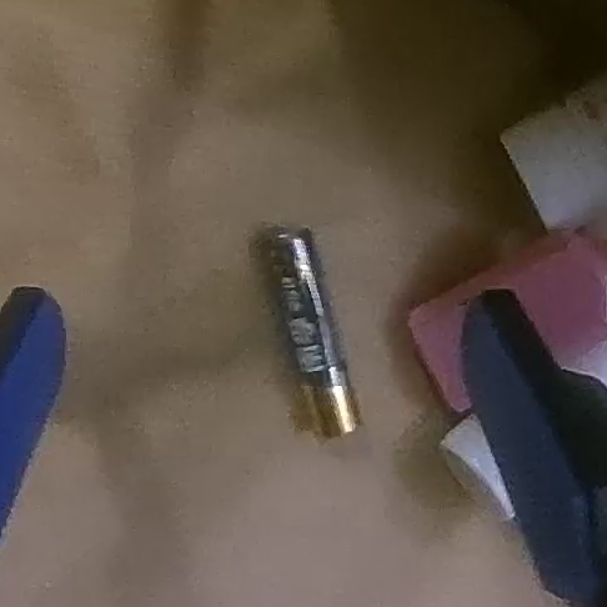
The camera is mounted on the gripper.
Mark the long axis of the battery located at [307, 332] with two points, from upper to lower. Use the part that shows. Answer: [283, 223] and [332, 440]
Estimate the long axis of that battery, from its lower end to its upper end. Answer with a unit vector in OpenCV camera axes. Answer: [-0.21, -0.95, -0.23]
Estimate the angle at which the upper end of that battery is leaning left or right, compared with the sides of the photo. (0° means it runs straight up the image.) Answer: 13 deg left.
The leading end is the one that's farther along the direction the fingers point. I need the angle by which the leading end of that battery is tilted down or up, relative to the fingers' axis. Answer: 72 deg up.
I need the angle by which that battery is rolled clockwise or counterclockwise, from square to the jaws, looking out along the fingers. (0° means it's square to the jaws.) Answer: 13 deg counterclockwise.
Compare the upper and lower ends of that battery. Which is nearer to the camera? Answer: Upper.
